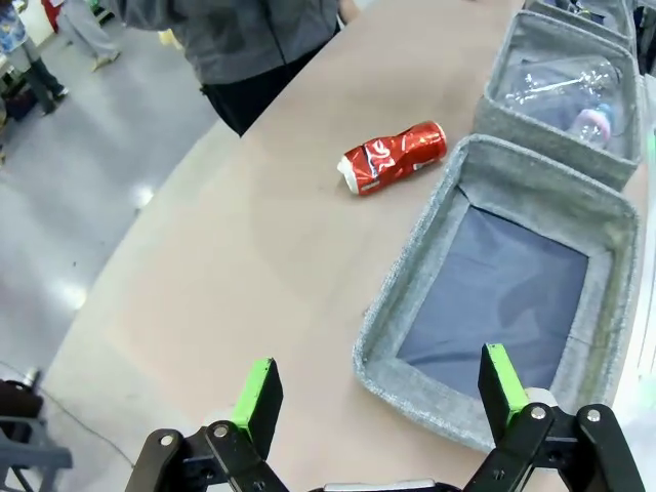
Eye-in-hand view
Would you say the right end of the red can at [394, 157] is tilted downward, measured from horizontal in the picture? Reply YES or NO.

NO

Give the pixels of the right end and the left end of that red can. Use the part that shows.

[445, 136] and [343, 180]

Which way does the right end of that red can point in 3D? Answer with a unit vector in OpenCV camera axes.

[0.90, -0.44, 0.02]

